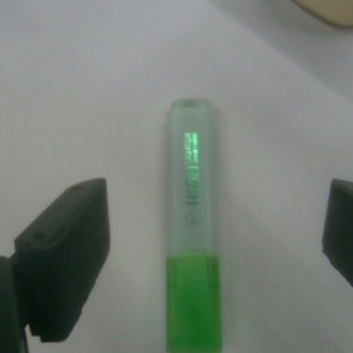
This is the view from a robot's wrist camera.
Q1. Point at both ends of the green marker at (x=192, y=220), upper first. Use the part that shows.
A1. (x=189, y=99) and (x=194, y=352)

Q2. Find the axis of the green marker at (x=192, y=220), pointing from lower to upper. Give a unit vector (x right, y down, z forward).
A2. [0.00, -0.94, 0.33]

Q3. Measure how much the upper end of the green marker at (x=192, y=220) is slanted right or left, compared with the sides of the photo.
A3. 1° left

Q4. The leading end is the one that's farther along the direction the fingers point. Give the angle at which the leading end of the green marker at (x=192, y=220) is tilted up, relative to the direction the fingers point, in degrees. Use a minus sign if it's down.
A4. 53

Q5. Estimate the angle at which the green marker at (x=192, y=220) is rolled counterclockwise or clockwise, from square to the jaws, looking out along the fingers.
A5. 1° counterclockwise

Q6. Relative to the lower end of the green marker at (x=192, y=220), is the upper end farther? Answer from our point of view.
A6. yes

